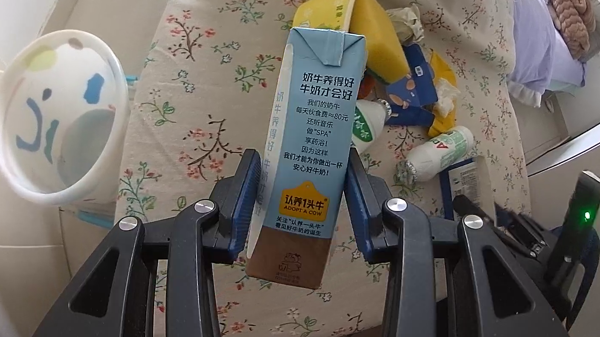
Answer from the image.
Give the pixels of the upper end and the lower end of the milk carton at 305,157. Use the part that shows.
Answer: 328,28 and 280,284
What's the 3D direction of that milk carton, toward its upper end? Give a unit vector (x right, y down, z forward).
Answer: x=0.18, y=-0.97, z=-0.15
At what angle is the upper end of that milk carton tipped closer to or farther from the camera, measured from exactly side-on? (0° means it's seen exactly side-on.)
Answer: 8 degrees closer.
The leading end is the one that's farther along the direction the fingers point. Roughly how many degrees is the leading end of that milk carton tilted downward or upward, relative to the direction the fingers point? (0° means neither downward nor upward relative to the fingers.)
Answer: 66 degrees up.
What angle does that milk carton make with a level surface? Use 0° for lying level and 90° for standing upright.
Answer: 22 degrees.
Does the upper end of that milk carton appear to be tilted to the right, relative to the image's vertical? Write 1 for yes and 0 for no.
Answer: 1
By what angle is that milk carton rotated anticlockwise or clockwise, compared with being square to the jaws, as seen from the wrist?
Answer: 11 degrees clockwise.
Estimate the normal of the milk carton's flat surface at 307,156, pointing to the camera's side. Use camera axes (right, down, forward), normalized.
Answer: x=-0.07, y=0.14, z=-0.99
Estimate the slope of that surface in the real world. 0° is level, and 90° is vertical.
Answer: 30 degrees.
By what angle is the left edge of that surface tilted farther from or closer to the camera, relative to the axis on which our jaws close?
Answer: 4 degrees farther.
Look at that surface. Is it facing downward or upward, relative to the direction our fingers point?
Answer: Up.
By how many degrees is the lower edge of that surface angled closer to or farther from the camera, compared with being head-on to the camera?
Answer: 5 degrees farther.
